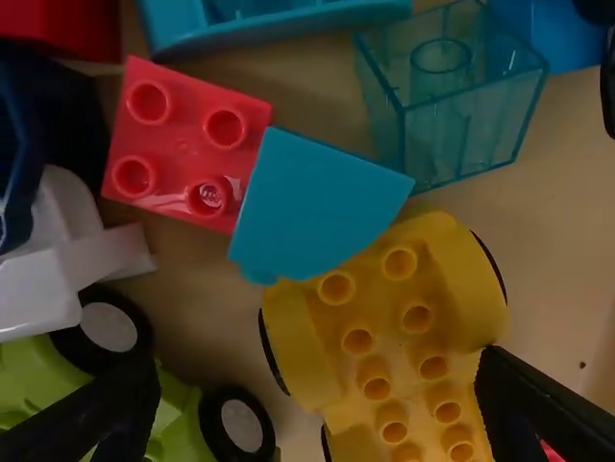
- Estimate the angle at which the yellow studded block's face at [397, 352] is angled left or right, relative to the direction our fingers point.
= Right by 4 deg.
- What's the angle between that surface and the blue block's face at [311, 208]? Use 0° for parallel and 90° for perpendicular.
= 4 deg.
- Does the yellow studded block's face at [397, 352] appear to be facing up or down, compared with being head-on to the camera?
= Down.
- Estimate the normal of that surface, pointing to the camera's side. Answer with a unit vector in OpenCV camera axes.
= [0.04, 0.25, -0.97]
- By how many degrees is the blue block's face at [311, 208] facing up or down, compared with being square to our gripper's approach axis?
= Up by 7 deg.
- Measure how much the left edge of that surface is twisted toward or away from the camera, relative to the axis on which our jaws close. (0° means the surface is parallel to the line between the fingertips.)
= Toward the camera by 2 deg.
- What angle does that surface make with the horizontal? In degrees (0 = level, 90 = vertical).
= 4 deg.
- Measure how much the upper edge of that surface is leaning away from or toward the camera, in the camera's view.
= Toward the camera by 15 deg.
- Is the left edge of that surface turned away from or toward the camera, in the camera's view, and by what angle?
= Toward the camera by 2 deg.
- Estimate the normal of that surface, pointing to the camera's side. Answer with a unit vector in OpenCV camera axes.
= [0.02, 0.32, -0.95]
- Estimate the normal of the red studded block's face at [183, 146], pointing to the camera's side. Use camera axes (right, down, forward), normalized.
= [0.03, 0.23, -0.97]
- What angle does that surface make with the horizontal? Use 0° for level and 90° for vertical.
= 2 deg.
